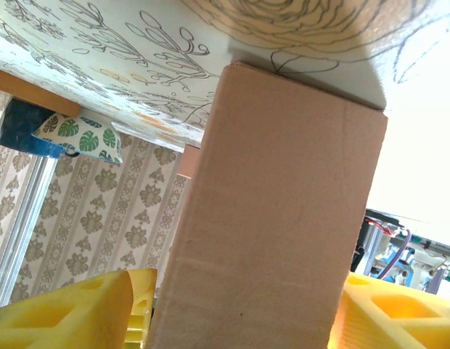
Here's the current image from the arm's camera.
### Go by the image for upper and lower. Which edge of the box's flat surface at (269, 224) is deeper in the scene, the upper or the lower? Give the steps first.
Normal (right, down, forward): [0.05, 0.10, -0.99]
Result: Lower.

